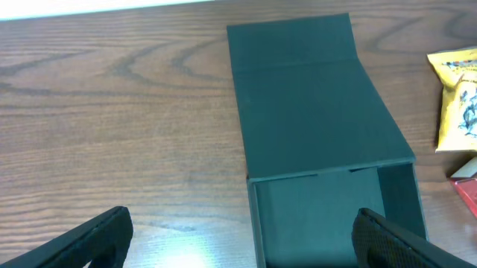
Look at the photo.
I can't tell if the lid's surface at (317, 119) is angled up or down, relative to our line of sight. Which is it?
Up.
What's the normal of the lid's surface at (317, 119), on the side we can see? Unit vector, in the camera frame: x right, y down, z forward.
x=-0.05, y=-0.57, z=-0.82
